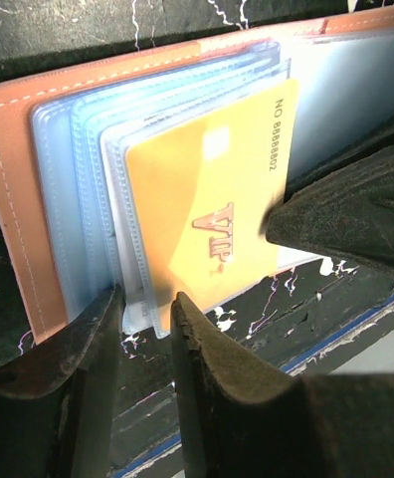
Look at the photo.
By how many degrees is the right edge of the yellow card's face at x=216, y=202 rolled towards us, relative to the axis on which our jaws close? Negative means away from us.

-26

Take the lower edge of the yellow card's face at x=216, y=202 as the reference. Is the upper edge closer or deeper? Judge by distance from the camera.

Closer

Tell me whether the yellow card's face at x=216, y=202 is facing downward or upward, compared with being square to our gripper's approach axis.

Up

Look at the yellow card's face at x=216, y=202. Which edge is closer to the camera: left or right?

Left

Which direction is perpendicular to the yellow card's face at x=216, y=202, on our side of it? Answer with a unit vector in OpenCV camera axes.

x=0.52, y=0.53, z=-0.67

